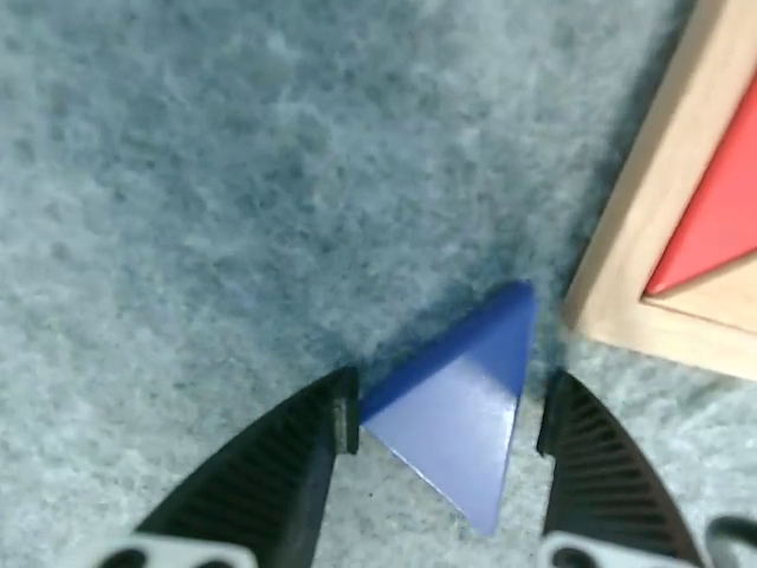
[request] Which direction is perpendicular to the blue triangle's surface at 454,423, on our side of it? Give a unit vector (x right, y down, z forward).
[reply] x=-0.02, y=0.44, z=-0.90
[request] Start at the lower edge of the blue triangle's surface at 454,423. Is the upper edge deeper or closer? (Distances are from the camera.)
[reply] Closer.
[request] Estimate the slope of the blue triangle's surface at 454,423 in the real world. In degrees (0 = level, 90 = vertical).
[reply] 2 degrees.
